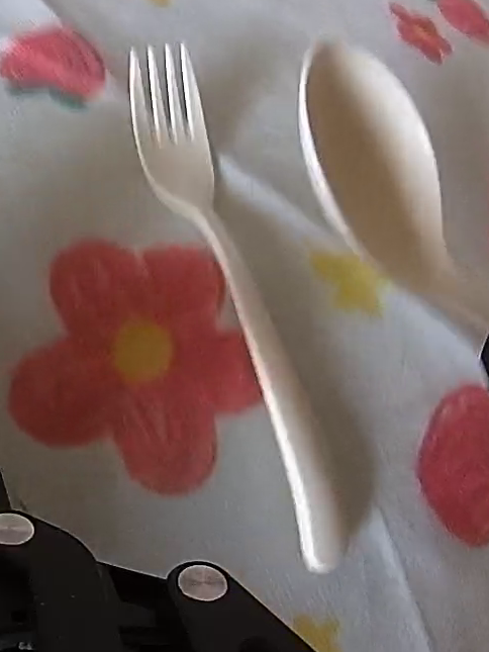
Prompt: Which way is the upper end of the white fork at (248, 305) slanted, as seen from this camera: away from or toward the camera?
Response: away from the camera

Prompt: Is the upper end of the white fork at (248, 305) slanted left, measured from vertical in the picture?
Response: yes

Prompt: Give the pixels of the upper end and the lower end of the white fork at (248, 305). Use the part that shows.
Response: (123, 55) and (333, 569)

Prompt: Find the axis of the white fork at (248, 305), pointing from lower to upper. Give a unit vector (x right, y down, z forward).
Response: [-0.39, -0.90, 0.21]

